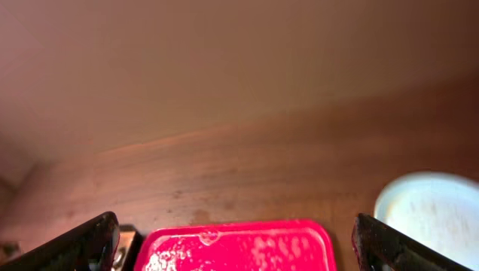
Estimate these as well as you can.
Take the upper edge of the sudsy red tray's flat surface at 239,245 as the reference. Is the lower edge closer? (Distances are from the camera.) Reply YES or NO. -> YES
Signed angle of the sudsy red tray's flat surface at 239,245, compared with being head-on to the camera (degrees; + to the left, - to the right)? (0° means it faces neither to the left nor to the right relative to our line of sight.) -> 19
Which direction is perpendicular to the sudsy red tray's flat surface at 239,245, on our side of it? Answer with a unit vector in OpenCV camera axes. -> (-0.31, -0.66, -0.69)
